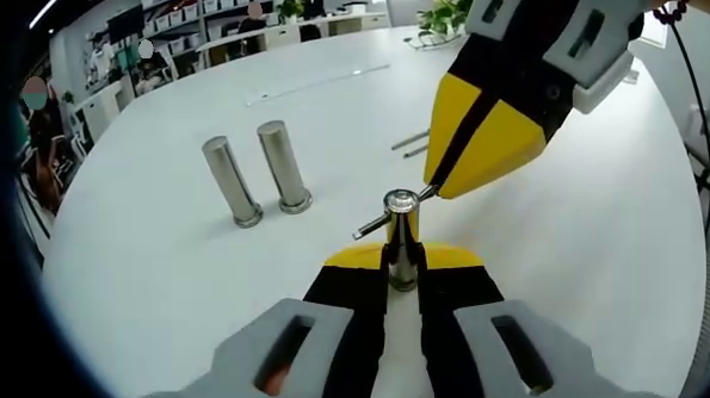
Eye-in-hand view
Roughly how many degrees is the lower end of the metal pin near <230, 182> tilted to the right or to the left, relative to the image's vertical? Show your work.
Ends: lower <253, 225>; upper <212, 138>
Result: right by 25 deg
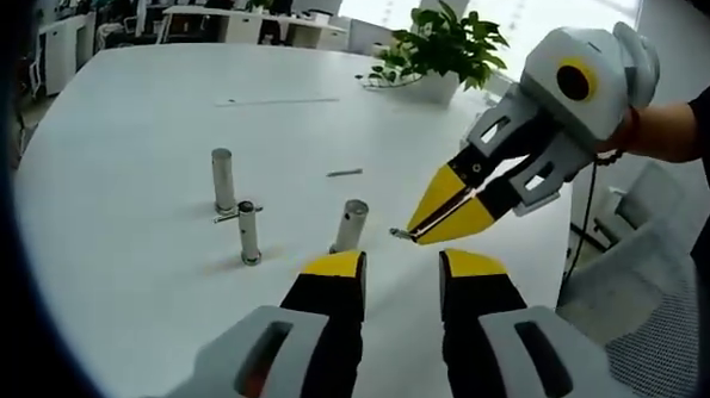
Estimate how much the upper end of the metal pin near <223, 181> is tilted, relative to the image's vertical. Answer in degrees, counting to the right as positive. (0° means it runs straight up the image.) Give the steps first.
Ends: upper <221, 148>; lower <226, 215>
Result: -5
